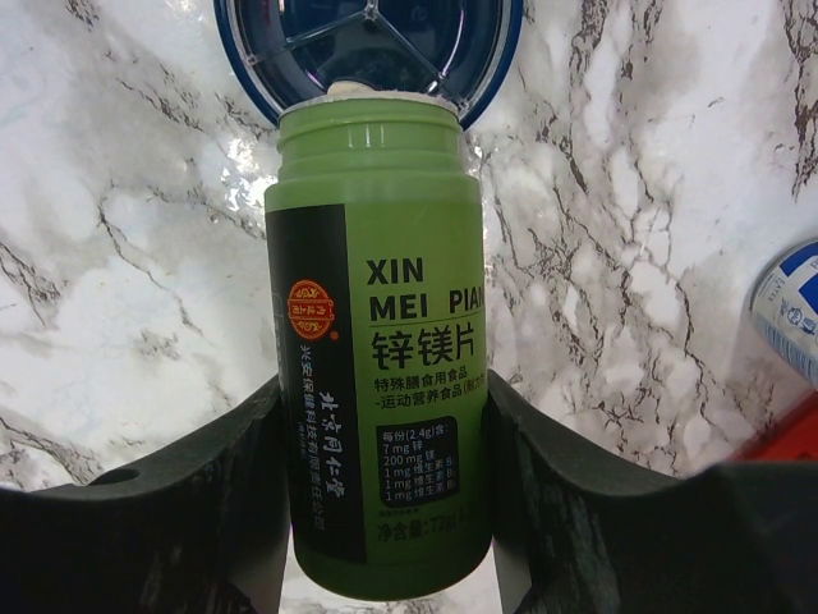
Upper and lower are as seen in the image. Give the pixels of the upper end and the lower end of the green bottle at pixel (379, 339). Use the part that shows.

(362, 91) and (398, 599)

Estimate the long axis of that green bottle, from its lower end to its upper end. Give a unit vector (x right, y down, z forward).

x=-0.06, y=-0.99, z=-0.12

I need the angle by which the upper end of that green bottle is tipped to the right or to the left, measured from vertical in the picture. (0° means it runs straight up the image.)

4° to the left

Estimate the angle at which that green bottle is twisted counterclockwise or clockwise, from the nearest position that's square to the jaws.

4° counterclockwise

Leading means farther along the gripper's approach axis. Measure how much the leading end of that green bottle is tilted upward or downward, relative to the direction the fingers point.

47° upward

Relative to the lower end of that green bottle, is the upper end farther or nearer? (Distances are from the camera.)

nearer

